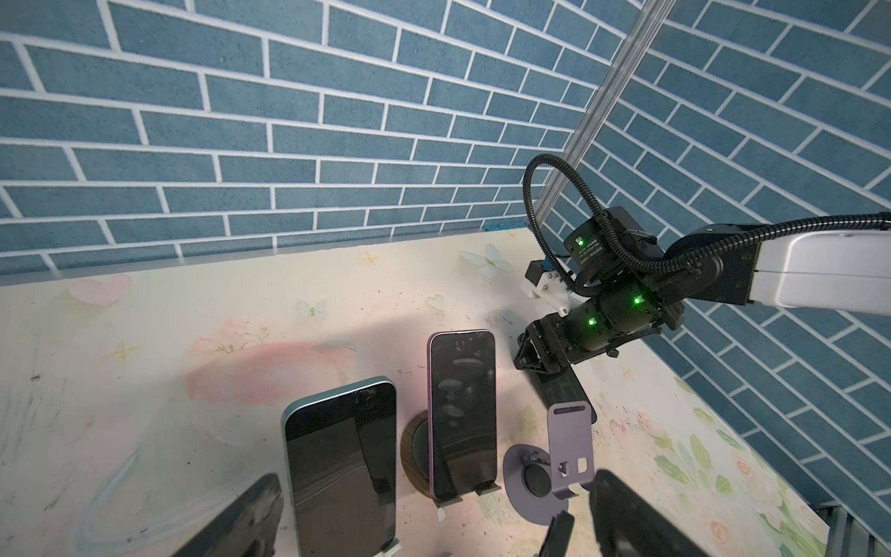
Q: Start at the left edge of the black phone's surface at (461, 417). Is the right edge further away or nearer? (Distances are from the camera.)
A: further away
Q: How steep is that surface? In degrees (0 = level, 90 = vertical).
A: 44°
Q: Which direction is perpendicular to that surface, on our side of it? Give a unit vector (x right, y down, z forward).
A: x=0.42, y=-0.02, z=-0.91
